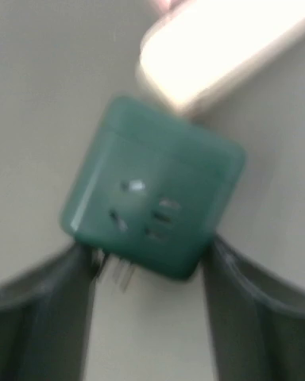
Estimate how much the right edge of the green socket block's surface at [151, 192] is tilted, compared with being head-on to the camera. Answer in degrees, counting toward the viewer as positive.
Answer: -1
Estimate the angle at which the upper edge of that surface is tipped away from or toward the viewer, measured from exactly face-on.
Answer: 3° toward.
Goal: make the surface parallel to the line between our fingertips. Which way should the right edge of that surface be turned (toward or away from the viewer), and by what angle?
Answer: Turn it 1° toward the viewer.
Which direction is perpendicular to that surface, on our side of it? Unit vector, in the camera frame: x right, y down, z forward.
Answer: x=0.02, y=0.04, z=-1.00
